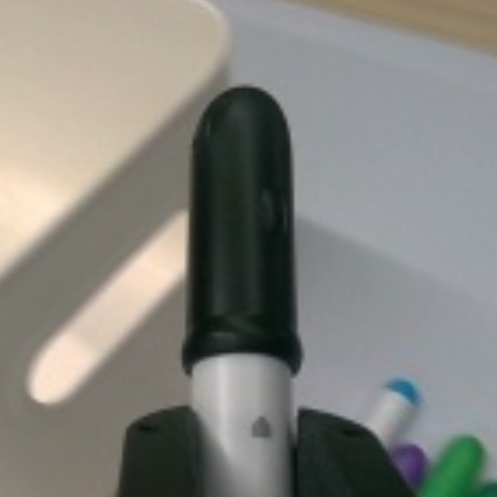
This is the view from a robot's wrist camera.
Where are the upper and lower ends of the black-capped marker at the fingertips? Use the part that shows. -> (x=247, y=85) and (x=242, y=373)
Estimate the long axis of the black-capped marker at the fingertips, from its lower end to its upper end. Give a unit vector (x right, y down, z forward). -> [0.01, -0.88, 0.47]
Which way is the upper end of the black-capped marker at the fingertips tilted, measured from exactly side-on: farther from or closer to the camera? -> Farther from the camera
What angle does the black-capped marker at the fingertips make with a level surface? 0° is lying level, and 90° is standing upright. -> 16 deg
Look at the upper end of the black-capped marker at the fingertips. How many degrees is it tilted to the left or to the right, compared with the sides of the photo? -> To the right by 1 deg
